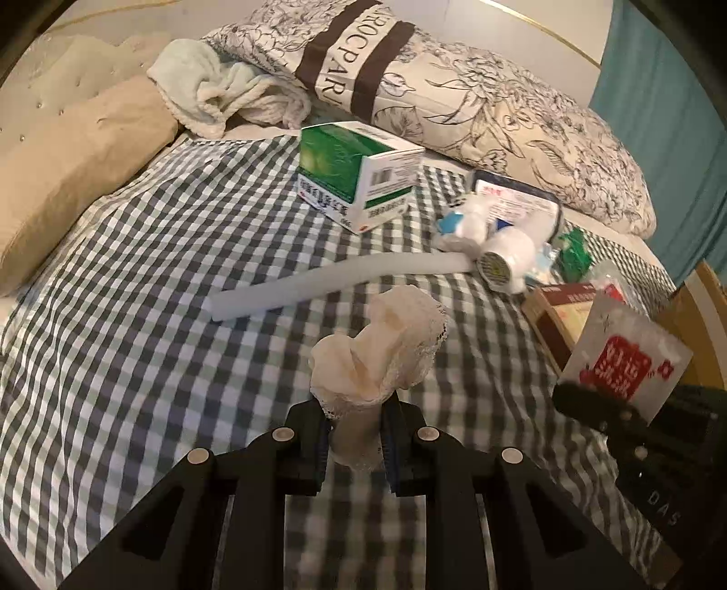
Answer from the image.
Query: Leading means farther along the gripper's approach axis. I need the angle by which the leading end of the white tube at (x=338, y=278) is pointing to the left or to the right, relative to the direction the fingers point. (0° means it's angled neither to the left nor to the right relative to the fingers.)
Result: 69 deg to the right
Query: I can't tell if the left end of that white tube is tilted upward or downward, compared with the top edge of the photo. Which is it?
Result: Downward
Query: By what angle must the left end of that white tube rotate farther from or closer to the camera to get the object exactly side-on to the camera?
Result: Turn it 21 deg farther from the camera
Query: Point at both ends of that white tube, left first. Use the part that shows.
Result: (x=208, y=310) and (x=470, y=251)
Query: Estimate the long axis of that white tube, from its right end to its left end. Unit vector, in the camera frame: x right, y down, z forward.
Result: [-0.91, 0.23, -0.35]
